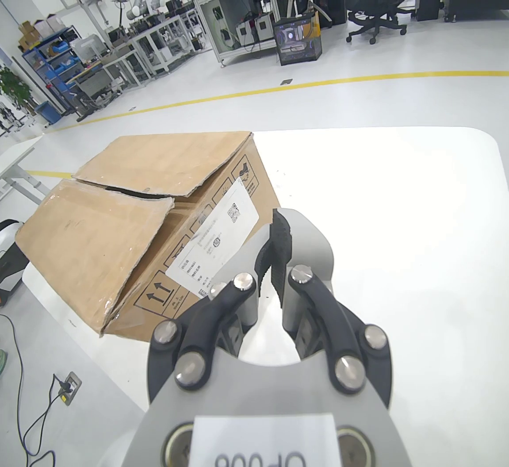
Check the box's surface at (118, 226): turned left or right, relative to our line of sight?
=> Left.
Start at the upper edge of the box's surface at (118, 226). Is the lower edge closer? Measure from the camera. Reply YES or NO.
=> YES
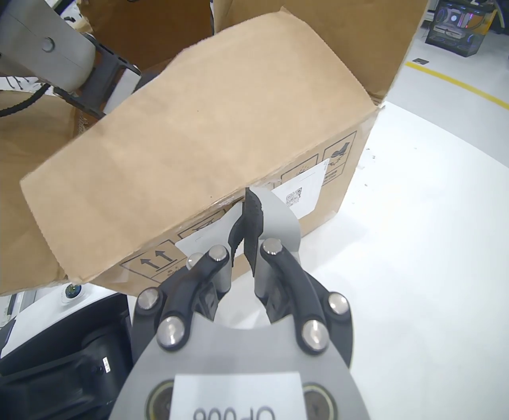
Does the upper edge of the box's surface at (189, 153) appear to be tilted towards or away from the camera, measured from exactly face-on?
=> Away.
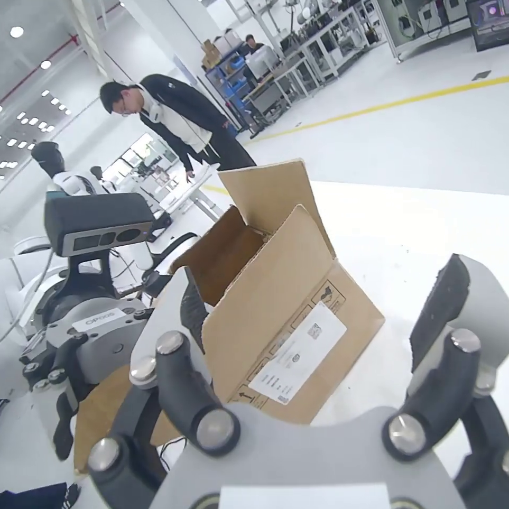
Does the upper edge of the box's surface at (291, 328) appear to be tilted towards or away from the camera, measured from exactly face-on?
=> Towards.
